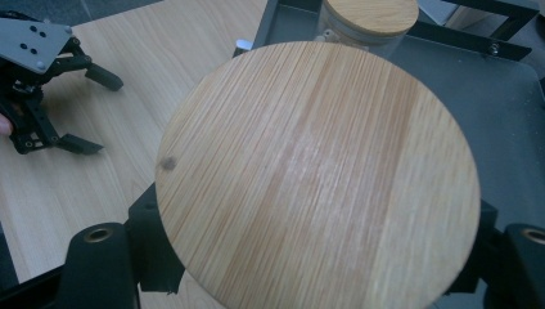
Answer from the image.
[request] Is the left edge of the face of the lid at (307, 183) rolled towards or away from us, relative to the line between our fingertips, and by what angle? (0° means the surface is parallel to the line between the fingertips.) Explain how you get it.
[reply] Normal (right, down, forward): (-0.01, -0.39, -0.92)
Line between the fingertips: (1.00, 0.01, 0.01)
Result: 1° away
